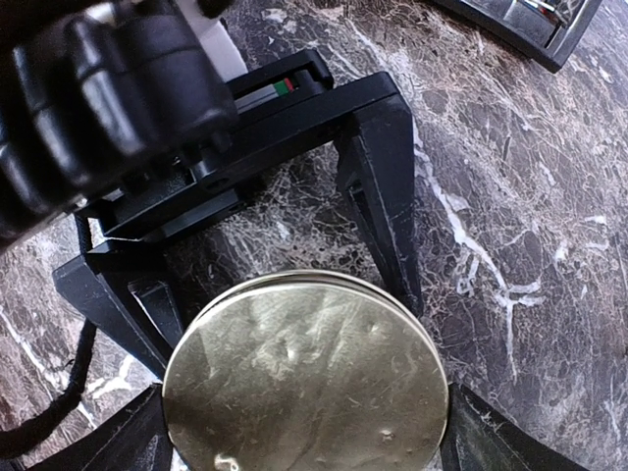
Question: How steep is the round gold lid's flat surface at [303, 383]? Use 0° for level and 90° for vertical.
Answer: 4°.

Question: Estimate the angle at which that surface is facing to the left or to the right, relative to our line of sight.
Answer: 3° left.

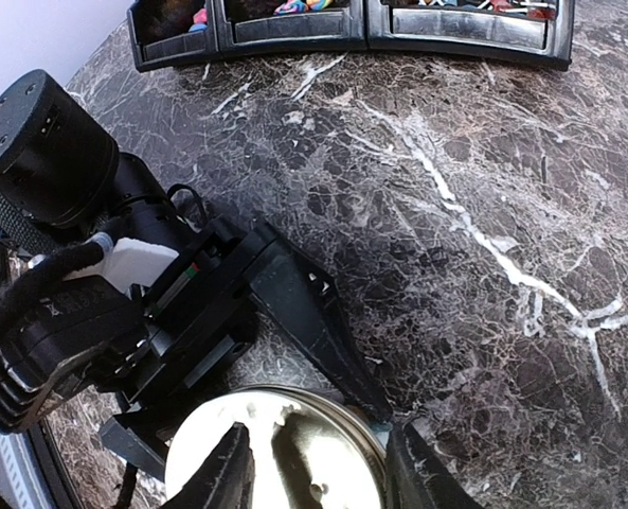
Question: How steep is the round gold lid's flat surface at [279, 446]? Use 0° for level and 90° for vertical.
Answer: 6°.

